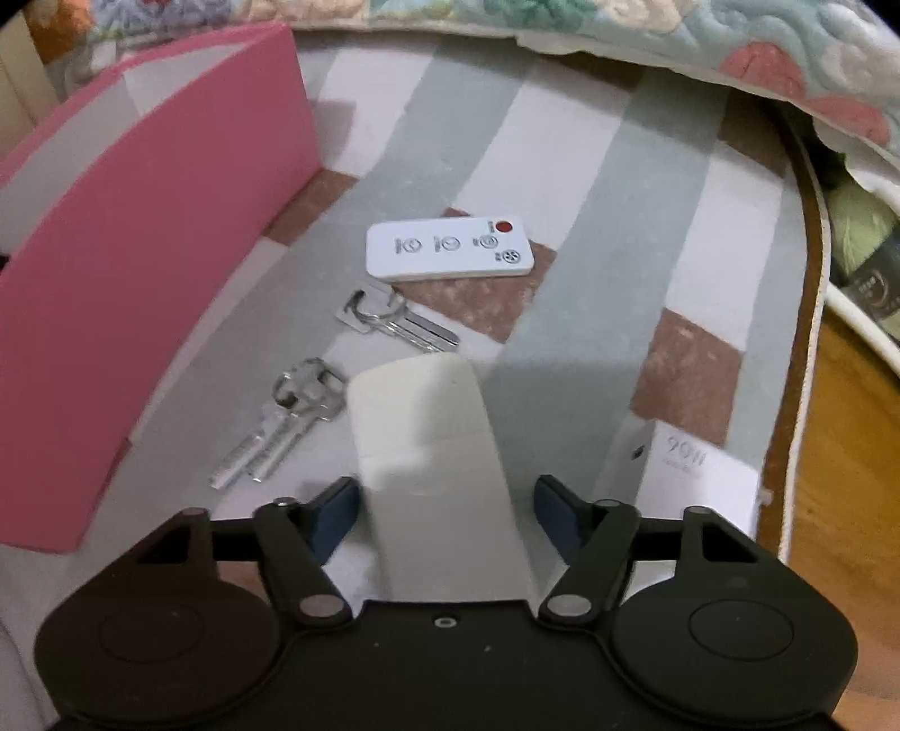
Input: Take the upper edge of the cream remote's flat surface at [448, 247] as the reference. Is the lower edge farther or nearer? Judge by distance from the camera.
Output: Nearer
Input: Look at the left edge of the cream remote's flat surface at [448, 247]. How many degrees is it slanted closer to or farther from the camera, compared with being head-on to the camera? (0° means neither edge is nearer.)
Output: Closer by 1 degree
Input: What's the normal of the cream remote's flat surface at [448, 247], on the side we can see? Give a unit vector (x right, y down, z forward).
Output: x=0.01, y=-0.42, z=-0.91
